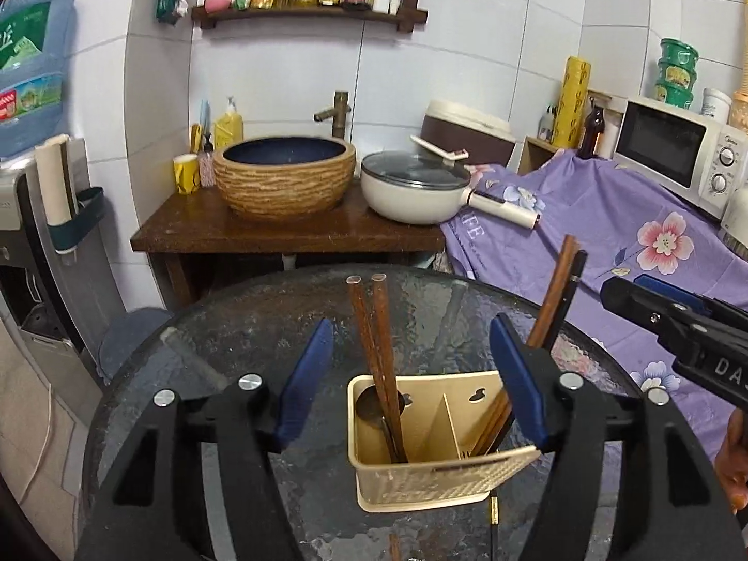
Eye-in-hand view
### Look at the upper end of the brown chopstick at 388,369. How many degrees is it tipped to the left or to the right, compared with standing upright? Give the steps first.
Ends: upper 376,273; lower 401,462
Axis, lower to upper (right, down, forward): x=-0.09, y=-0.86, z=-0.50
Up: x=0.07, y=-0.80, z=-0.59
Result: Left by 10 deg

